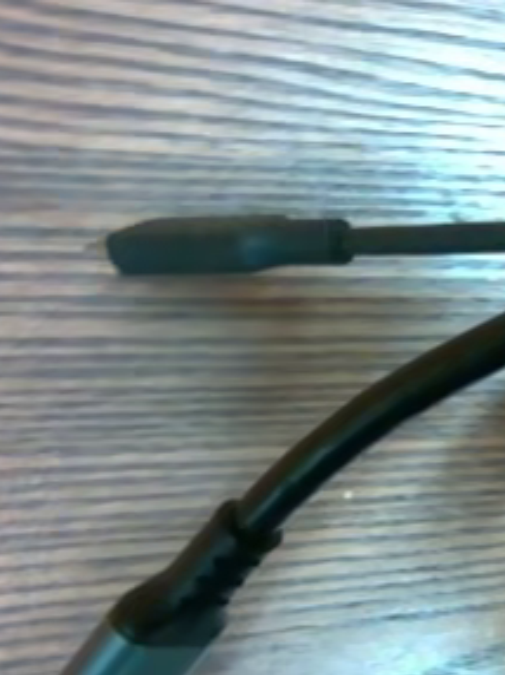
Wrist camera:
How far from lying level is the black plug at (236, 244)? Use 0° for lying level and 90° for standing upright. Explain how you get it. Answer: Ends: right (350, 238); left (107, 252)
Axis, left to right (right, down, forward): (0.98, -0.12, -0.17)
Up: (-0.15, 0.01, -0.99)
Result: 1 degree
